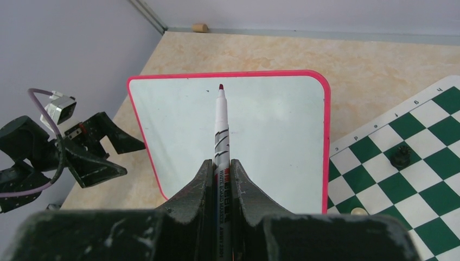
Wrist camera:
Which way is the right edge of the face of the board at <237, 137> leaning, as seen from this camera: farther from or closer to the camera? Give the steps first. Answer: Normal (right, down, forward): x=-0.52, y=0.40, z=-0.75
Result: Closer
